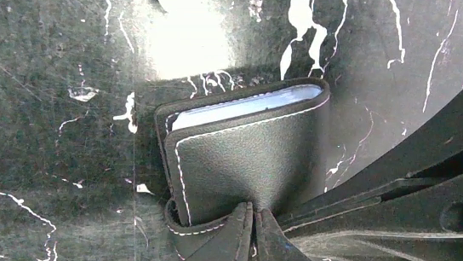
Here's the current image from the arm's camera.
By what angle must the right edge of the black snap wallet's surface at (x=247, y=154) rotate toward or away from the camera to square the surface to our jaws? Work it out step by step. Normal (right, down, forward): [0.26, 0.40, -0.88]
Line between the fingertips: [1.00, 0.00, -0.07]
Result: Turn it 19° toward the camera.
